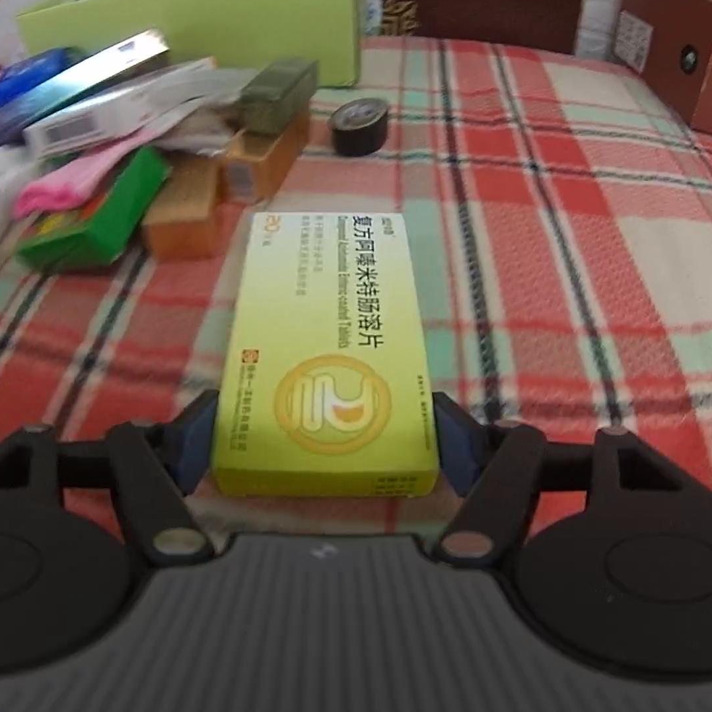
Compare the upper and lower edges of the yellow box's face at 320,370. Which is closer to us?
lower
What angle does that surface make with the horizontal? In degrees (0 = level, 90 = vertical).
1°
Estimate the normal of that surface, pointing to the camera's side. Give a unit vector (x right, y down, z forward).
(0.04, -0.58, -0.82)
